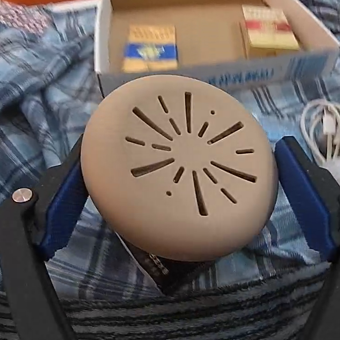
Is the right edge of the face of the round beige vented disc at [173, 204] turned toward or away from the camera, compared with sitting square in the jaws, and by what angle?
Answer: Away by 14 degrees.
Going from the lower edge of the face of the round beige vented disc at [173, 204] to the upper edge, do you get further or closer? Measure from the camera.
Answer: Further.
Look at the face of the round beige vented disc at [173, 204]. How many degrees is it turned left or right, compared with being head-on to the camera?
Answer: Right by 14 degrees.
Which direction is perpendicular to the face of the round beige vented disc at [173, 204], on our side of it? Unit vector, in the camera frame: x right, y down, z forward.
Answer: x=0.22, y=-0.46, z=-0.86
